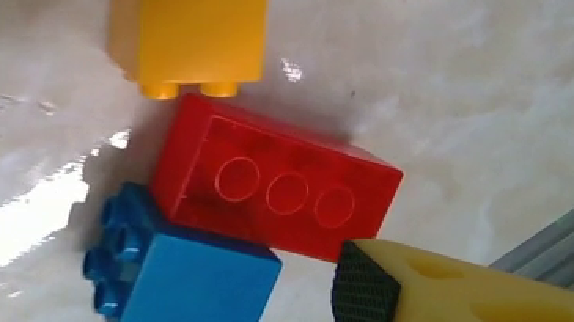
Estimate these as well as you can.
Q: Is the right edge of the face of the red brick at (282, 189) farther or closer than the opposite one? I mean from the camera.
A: farther
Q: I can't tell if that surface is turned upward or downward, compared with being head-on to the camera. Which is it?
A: down
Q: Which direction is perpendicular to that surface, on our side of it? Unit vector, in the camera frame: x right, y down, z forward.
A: x=0.43, y=0.34, z=-0.83
